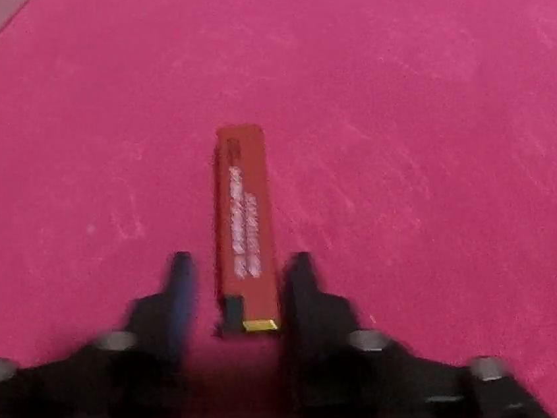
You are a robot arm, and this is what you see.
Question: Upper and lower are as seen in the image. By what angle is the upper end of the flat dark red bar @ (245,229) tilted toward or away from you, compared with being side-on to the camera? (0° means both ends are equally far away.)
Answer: 30° away

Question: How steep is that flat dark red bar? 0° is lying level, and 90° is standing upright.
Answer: 1°

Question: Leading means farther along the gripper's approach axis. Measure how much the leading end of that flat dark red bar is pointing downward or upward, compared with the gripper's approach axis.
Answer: 37° up

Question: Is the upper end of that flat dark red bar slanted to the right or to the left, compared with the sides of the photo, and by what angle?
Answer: 3° left

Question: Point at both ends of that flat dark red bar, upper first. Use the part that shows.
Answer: (239,124) and (250,333)

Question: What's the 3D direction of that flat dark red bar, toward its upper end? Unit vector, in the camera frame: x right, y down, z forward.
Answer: (-0.09, -0.86, 0.50)

